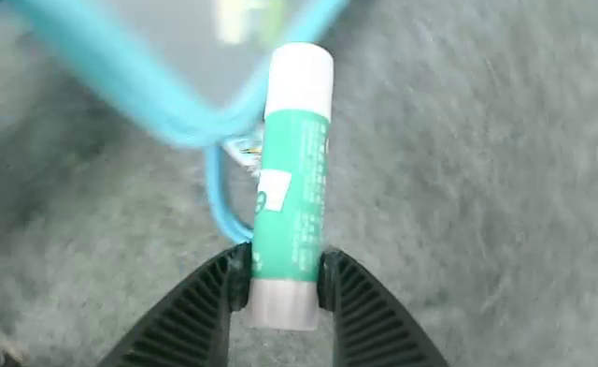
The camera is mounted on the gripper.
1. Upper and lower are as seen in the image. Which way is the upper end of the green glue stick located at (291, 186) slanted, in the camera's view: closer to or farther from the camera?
farther
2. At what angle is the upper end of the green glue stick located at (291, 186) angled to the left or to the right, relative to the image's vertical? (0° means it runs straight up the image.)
5 deg right
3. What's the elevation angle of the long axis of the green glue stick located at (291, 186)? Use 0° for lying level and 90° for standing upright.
20 deg
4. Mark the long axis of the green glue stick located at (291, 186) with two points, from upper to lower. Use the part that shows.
(304, 43) and (278, 328)
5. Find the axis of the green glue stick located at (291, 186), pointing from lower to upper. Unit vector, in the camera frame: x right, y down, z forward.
x=0.08, y=-0.96, z=0.27
